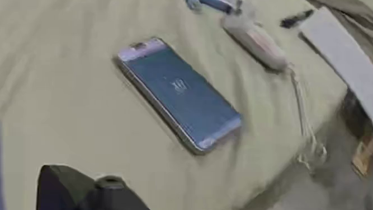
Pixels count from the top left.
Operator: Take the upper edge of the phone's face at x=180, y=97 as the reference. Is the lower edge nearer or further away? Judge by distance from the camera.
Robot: Nearer.
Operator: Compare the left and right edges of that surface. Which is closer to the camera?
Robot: The left edge.
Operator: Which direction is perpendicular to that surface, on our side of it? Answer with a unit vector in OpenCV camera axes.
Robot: (0.31, -0.65, -0.69)
